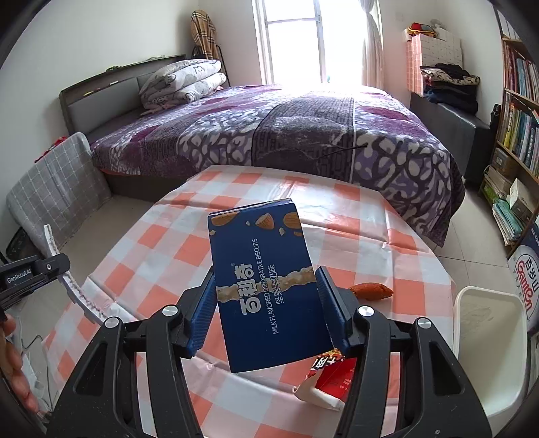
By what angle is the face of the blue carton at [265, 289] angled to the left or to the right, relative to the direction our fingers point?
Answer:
0 degrees.
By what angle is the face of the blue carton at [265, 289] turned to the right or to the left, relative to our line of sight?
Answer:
0 degrees.
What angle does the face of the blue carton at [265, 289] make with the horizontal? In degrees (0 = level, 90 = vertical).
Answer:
20 degrees.
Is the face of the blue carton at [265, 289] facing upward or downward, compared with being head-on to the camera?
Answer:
Up.
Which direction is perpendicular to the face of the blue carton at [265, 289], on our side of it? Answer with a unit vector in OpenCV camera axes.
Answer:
(0.01, -0.47, -0.88)
